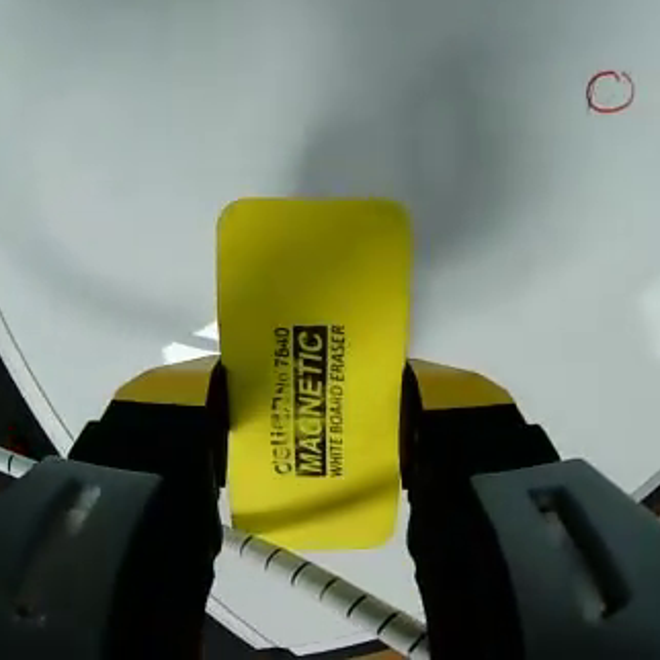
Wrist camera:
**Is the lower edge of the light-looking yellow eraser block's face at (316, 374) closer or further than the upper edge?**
further

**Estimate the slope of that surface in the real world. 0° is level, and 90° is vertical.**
5 degrees

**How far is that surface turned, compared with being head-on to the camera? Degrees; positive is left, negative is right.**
0

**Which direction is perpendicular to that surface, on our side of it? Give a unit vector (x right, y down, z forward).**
[0.04, 0.22, -0.98]

